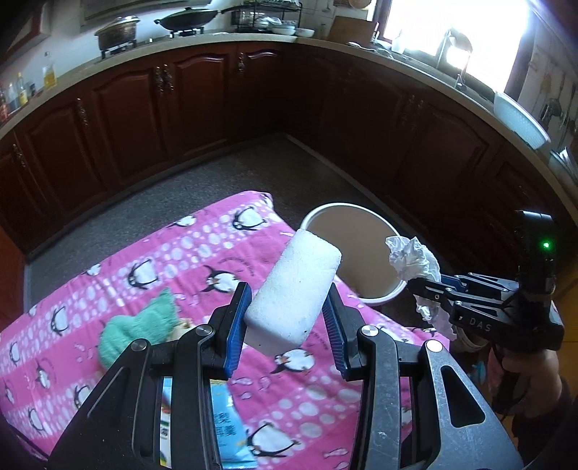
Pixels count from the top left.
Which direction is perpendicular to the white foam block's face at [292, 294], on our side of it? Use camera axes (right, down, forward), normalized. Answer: [0.02, -0.67, -0.74]
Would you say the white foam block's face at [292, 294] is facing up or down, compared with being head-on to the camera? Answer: up
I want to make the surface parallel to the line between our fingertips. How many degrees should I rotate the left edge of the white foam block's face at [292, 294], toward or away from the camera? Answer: 0°
